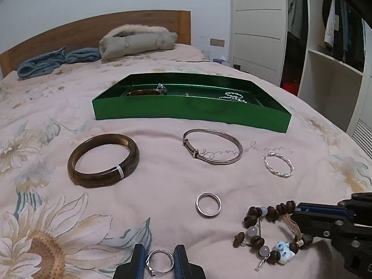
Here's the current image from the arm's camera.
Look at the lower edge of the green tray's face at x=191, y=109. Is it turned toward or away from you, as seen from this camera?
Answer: Away
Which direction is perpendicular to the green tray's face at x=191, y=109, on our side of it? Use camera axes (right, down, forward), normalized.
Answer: x=-0.02, y=0.46, z=-0.89
